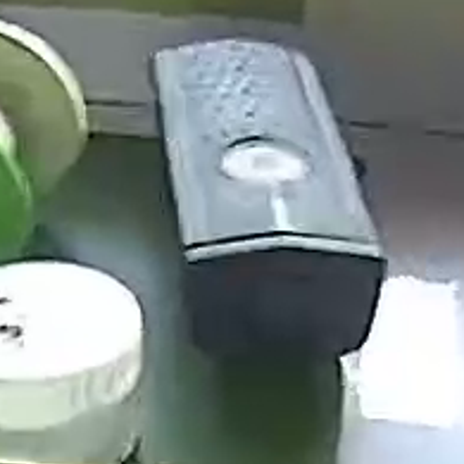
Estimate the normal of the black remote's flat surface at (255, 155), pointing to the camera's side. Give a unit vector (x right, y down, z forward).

(0.06, -0.84, -0.54)

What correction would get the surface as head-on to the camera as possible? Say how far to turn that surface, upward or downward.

Turn it 60 degrees down

